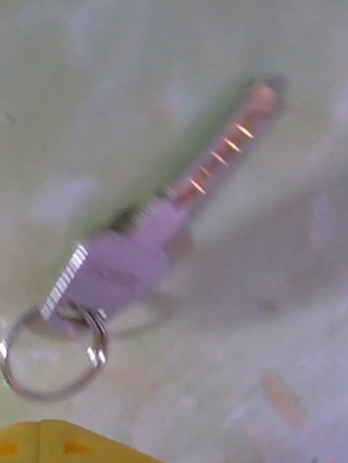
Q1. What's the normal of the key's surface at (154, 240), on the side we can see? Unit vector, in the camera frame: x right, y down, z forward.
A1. (0.61, 0.59, -0.52)

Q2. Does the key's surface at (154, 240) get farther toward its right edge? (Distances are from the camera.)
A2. Yes

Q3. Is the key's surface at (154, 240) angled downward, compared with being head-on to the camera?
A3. Yes

